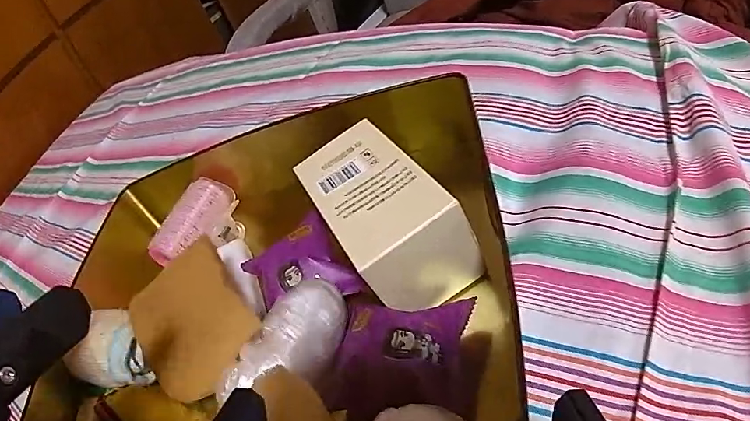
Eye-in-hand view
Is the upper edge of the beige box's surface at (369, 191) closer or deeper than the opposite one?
Deeper.
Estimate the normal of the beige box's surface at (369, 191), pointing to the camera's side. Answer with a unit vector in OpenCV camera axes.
x=-0.41, y=-0.64, z=-0.65
